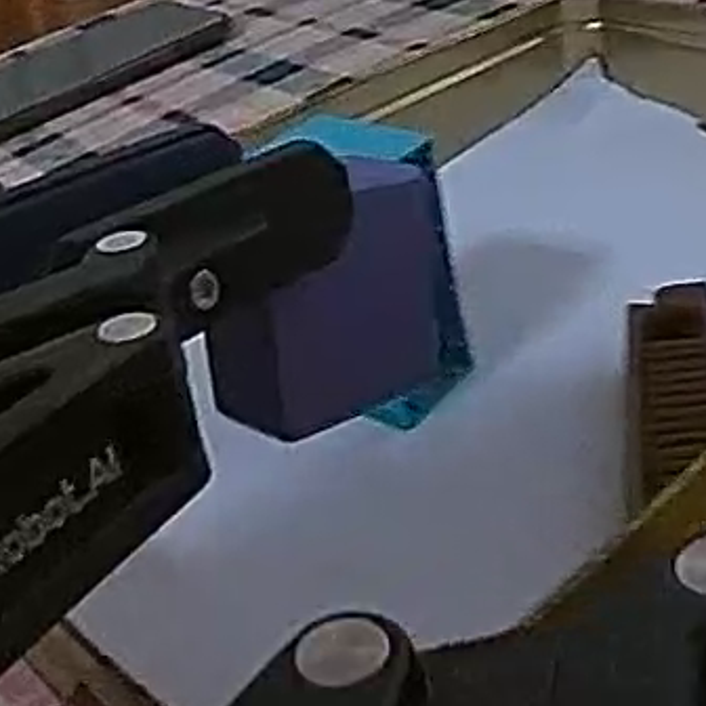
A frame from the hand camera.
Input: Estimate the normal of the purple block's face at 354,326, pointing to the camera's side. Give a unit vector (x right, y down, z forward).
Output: x=0.62, y=0.28, z=-0.73
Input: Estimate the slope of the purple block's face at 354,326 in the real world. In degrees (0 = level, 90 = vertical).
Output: 90°.
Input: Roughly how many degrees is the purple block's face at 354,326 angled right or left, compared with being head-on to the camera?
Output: Right by 40°.
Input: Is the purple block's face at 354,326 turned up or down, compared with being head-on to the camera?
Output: Down.
